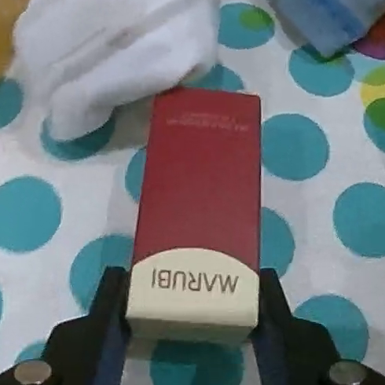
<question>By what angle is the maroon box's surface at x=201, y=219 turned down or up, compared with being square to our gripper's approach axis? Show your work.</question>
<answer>Normal (right, down, forward): [0.01, -0.42, -0.91]
Fingers: [-0.02, -0.34, 0.94]
Result: 45 degrees up</answer>
